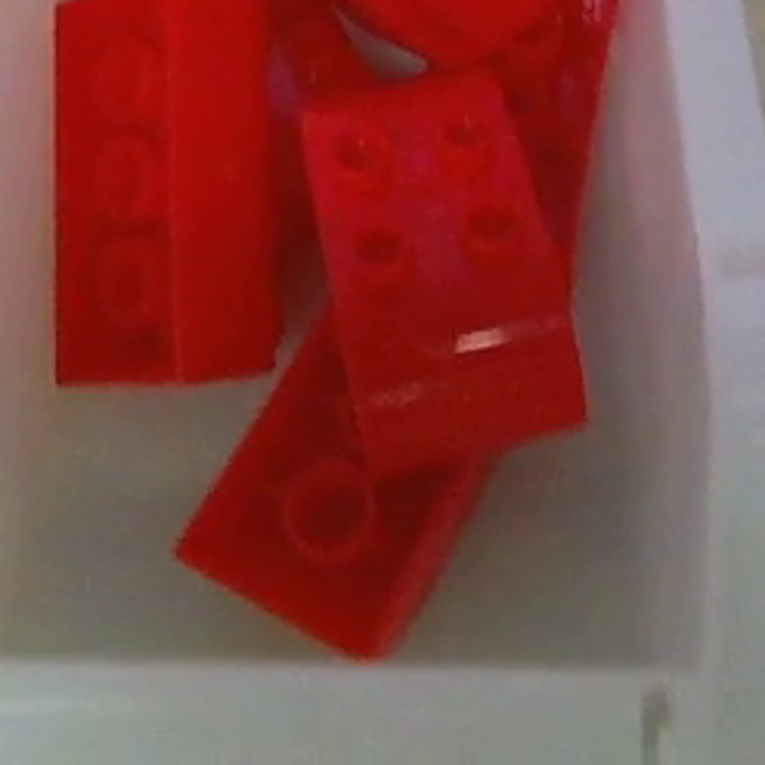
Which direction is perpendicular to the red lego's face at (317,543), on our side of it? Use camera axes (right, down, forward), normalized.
(-0.01, -0.42, -0.91)
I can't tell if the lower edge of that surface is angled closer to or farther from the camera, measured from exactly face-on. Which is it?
closer
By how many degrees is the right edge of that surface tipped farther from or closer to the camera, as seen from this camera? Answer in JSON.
{"direction": "closer", "degrees": 3}
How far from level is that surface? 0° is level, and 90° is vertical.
6 degrees
